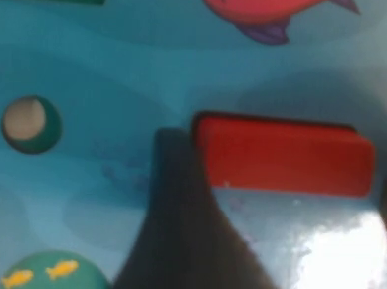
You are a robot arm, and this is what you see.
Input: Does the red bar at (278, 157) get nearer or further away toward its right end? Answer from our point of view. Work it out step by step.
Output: Ends: right (374, 168); left (191, 146)
Axis, left to right (right, down, forward): [0.98, 0.11, 0.17]
Result: Further away
